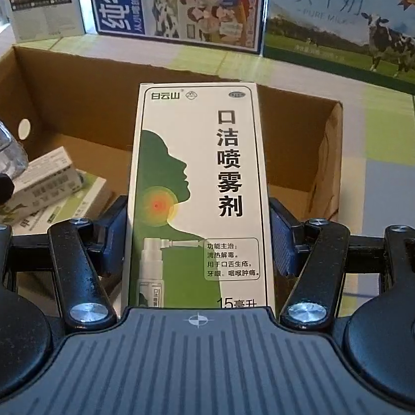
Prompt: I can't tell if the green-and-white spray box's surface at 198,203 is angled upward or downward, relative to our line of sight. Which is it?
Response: Upward

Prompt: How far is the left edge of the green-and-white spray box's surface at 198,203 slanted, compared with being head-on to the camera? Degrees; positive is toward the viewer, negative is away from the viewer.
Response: -5

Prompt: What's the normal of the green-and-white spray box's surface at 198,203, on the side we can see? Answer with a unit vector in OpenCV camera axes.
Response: (-0.05, -0.32, -0.94)

